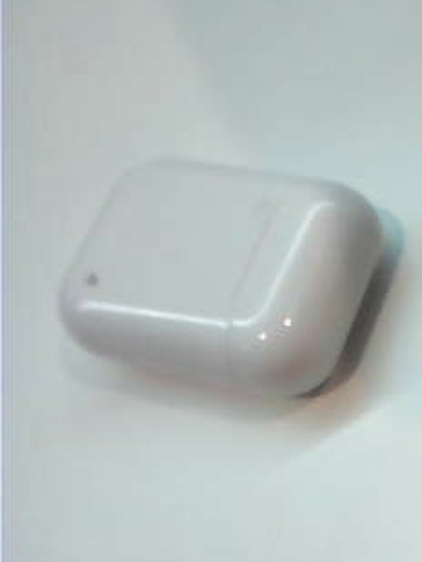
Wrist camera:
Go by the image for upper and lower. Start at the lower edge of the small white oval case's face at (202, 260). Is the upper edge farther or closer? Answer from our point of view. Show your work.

Normal (right, down, forward): [-0.46, -0.44, -0.77]
Result: farther

